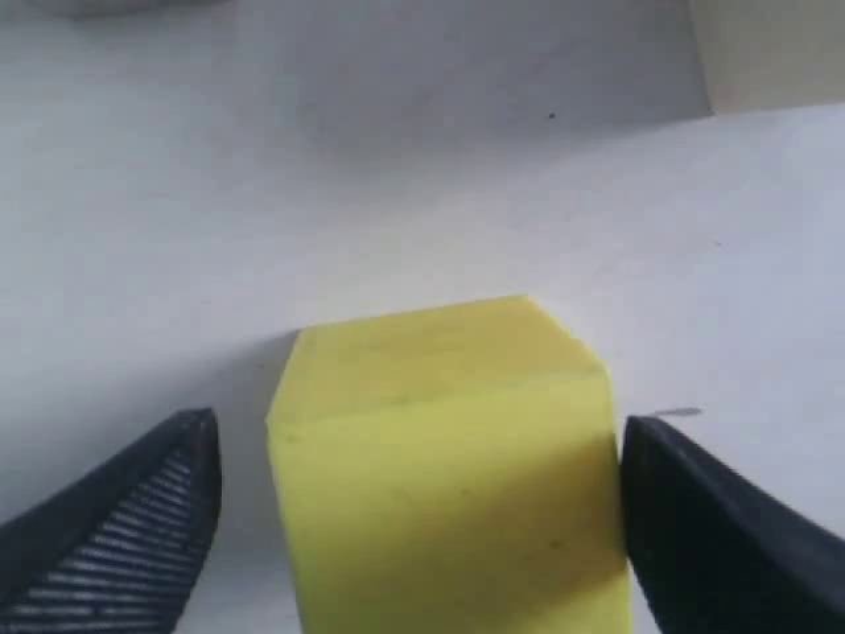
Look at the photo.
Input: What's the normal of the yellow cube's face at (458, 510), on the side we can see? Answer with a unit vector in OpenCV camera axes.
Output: [0.07, 0.19, -0.98]
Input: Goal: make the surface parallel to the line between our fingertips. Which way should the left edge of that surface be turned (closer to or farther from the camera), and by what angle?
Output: turn it 4° farther from the camera
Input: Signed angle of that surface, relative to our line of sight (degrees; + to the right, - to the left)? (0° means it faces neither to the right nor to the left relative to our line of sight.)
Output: 8
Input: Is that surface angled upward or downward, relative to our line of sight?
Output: down
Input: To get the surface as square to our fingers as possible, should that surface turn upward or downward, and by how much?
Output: turn it 12° down
